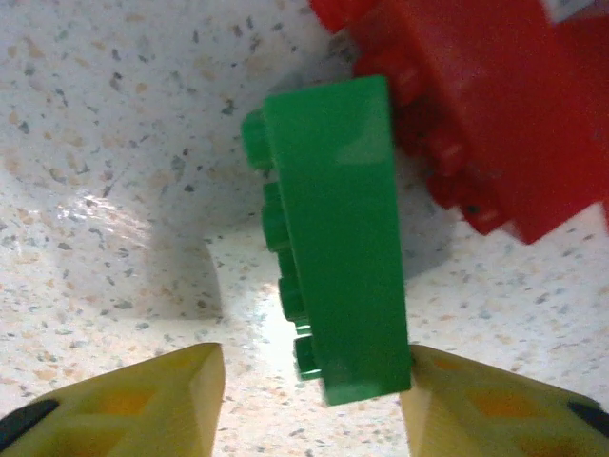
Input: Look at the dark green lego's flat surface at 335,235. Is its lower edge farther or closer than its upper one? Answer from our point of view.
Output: farther
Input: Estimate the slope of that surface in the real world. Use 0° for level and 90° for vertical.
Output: 4 degrees
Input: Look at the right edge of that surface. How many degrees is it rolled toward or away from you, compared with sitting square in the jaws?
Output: away by 4 degrees
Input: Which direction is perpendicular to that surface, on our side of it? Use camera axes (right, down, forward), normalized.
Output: x=0.05, y=0.36, z=-0.93
